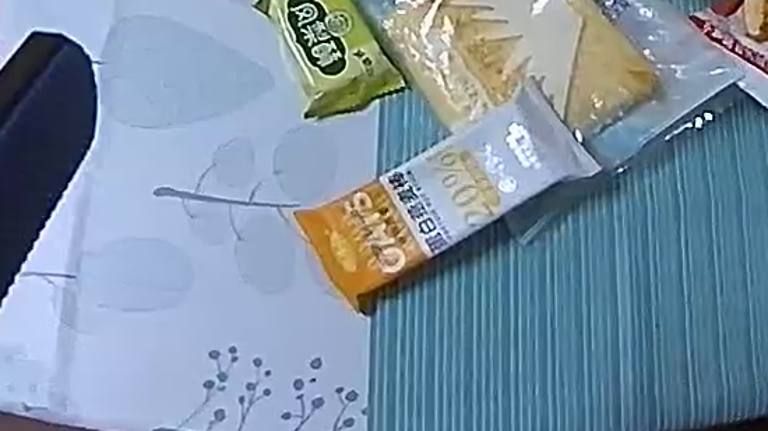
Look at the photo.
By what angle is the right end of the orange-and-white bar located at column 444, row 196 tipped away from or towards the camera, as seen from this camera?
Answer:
Towards by 2 deg
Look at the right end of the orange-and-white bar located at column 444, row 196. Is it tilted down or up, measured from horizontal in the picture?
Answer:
Up
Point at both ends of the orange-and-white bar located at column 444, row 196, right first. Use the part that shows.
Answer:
column 564, row 117 and column 320, row 269
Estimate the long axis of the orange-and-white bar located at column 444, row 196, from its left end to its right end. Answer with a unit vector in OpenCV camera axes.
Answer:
(0.84, -0.53, -0.10)
